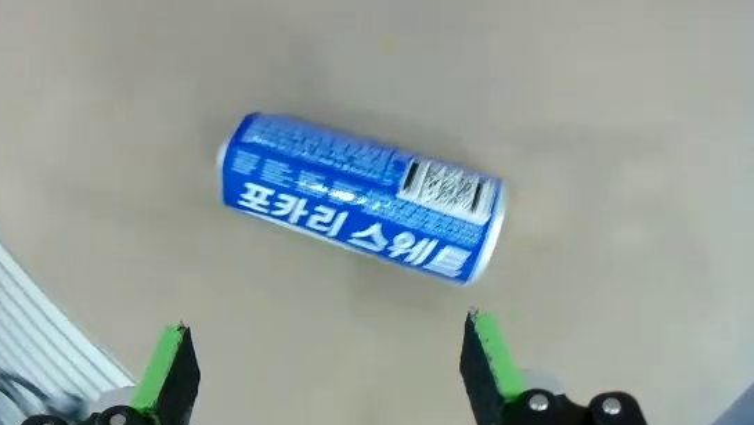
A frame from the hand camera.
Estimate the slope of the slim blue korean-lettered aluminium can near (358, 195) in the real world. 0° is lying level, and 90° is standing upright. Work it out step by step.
Ends: right (495, 242); left (221, 148)
Axis, left to right (right, down, forward): (0.94, 0.33, -0.09)
Up: (-0.17, 0.22, -0.96)
Result: 0 deg
